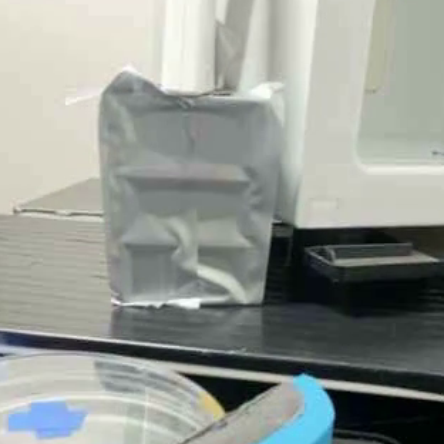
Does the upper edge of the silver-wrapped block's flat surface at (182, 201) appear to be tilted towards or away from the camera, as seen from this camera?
towards
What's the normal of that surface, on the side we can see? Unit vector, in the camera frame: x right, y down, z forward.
(0.04, 0.22, -0.97)
